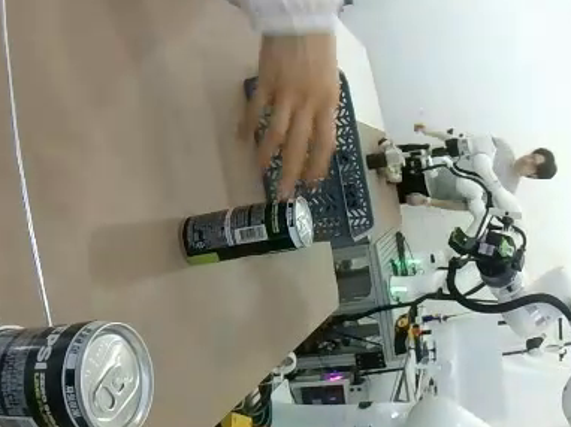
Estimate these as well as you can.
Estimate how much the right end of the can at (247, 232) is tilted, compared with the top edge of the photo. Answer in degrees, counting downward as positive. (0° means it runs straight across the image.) -9
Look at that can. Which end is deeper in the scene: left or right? The left end.
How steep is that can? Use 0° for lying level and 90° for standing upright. 88 deg.
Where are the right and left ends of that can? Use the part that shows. (312, 222) and (182, 242)
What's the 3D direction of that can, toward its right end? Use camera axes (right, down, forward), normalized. x=0.94, y=-0.16, z=-0.29
